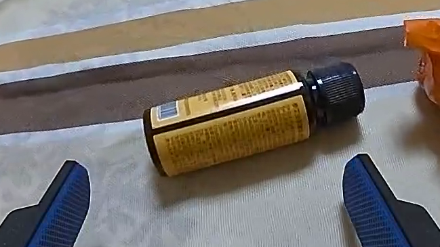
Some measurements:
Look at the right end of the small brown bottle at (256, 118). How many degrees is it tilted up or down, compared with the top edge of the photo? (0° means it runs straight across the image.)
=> 17 degrees up
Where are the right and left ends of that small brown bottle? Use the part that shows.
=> (362, 84) and (148, 149)
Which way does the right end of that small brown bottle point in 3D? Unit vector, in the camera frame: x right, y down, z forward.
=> x=0.96, y=-0.28, z=0.01
